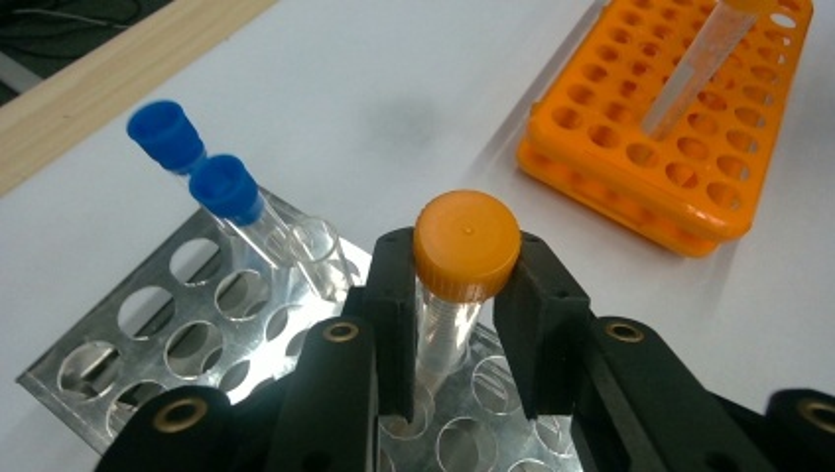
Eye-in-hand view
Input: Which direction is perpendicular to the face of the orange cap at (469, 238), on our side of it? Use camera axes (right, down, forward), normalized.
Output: [0.01, -0.55, -0.84]
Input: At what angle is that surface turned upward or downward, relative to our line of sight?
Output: 33 deg upward.
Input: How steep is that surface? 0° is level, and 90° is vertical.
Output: 5 deg.
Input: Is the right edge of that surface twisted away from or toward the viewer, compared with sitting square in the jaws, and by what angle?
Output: 1 deg away from the viewer.
